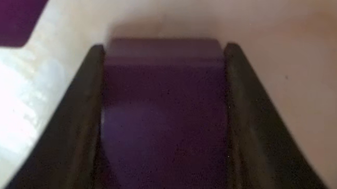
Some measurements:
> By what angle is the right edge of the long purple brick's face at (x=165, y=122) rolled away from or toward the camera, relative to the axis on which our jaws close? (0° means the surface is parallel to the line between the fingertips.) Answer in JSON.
{"direction": "away", "degrees": 2}
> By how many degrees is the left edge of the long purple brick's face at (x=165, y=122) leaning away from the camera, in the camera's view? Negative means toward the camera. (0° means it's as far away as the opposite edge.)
-2
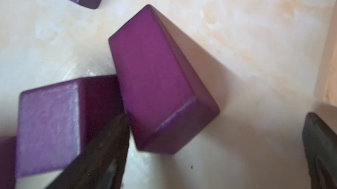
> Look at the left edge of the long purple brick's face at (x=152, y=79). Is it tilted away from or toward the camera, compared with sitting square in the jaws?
Away
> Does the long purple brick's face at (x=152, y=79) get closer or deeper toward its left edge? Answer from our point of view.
Deeper
